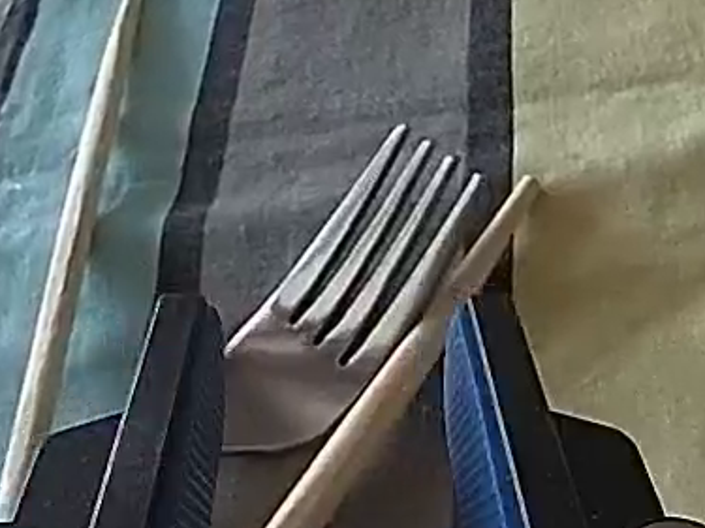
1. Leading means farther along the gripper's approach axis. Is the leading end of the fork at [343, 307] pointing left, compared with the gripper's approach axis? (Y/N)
N
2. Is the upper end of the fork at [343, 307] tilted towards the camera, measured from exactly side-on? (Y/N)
N
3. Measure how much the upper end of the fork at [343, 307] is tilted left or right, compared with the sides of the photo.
36 deg right
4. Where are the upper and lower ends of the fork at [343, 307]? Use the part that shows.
[450, 156] and [234, 455]
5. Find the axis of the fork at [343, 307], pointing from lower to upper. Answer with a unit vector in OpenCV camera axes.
x=0.55, y=-0.77, z=0.32
